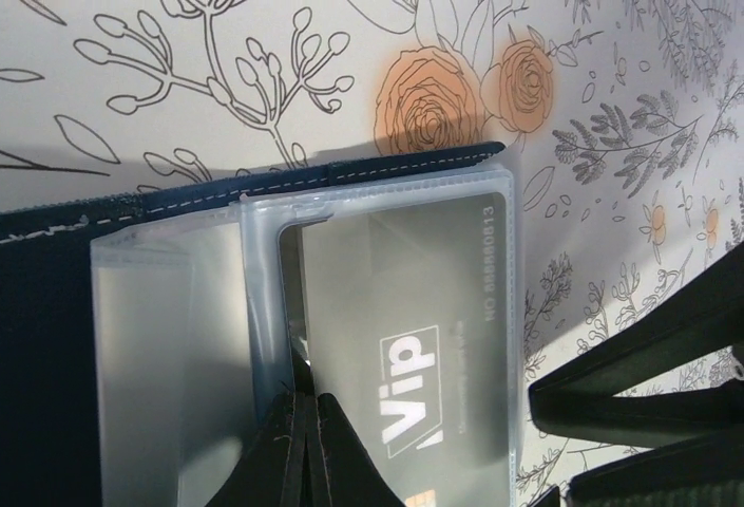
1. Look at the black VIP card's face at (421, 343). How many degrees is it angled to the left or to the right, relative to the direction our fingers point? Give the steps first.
Normal (right, down, forward): [0.52, 0.15, -0.84]
Fingers: [-0.13, -0.42, 0.90]
Result: To the right by 24 degrees
